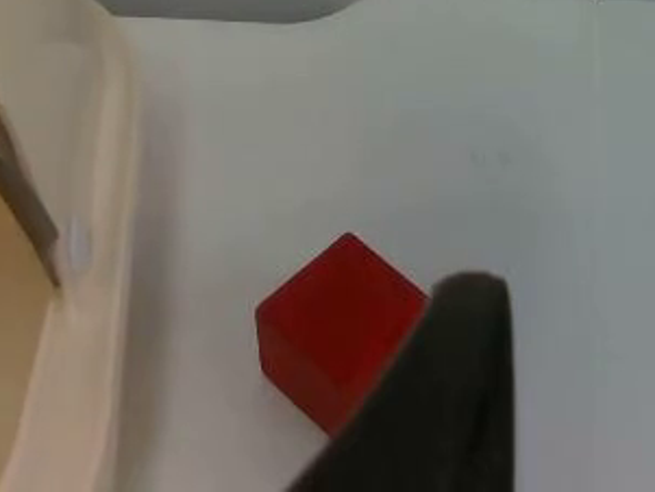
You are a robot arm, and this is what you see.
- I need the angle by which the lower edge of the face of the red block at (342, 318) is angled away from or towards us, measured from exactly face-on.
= 32° towards us
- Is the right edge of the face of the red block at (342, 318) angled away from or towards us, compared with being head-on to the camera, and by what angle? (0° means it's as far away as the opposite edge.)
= 2° towards us
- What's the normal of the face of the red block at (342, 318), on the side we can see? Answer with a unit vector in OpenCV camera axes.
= [-0.03, -0.58, -0.82]
